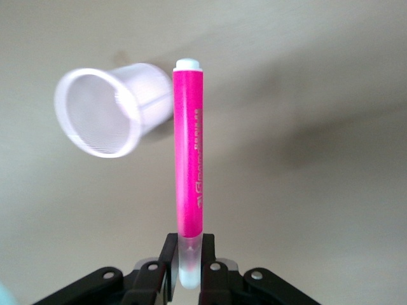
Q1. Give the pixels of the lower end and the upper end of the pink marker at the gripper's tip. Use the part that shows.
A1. (192, 288) and (186, 58)

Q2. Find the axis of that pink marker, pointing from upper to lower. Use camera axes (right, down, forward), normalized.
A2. [0.01, 0.97, 0.24]

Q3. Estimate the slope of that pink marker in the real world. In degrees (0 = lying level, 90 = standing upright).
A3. 10 deg

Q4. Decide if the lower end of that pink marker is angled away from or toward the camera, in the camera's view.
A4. Away

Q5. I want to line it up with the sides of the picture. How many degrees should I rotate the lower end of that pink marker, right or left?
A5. Turn it 1 deg left

